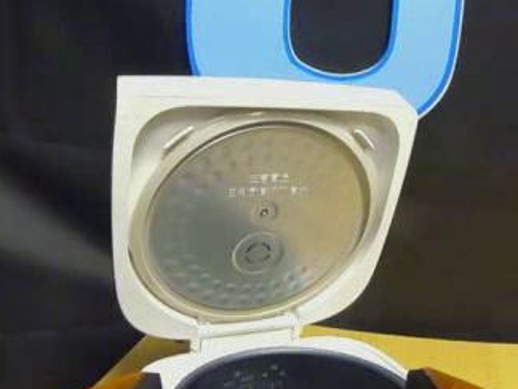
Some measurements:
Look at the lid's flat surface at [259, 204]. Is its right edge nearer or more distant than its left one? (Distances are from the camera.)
More distant

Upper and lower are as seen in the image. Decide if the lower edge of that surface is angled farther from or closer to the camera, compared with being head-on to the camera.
Farther

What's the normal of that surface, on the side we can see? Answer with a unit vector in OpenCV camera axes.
[0.35, 0.48, -0.80]

